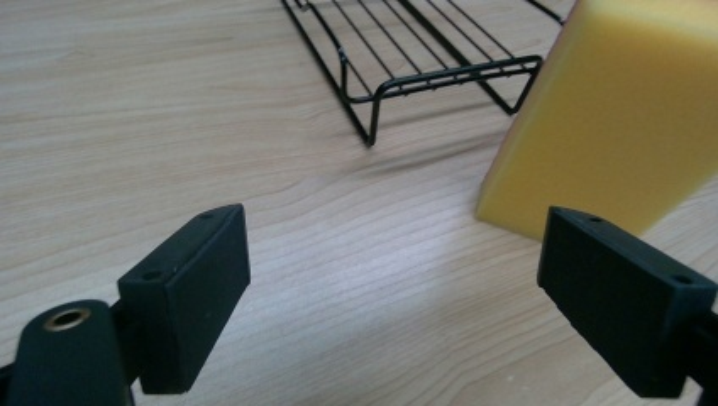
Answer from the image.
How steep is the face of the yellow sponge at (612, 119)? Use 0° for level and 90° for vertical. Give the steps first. Normal (right, down, forward): (-0.36, 0.71, -0.60)
Up: (0.09, -0.60, -0.80)
Result: 89 degrees
